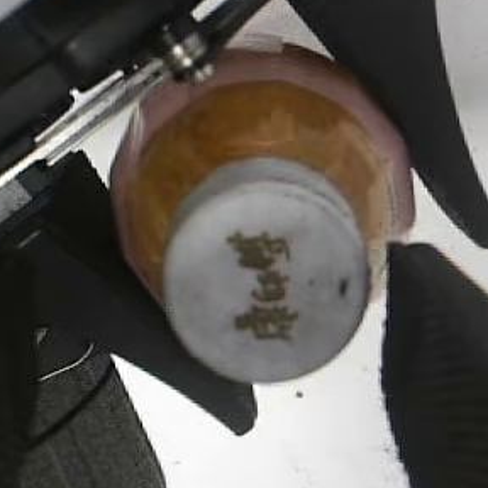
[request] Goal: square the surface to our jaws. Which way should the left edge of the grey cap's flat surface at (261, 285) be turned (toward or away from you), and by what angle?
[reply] turn it toward me by 6 degrees
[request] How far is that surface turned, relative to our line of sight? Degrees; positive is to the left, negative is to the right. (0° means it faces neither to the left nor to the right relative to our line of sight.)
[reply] 2
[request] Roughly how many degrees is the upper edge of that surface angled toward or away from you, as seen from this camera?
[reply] toward me by 15 degrees
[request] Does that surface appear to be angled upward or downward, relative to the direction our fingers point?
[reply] upward
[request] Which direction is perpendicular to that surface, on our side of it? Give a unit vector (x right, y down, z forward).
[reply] (-0.05, 0.21, -0.98)
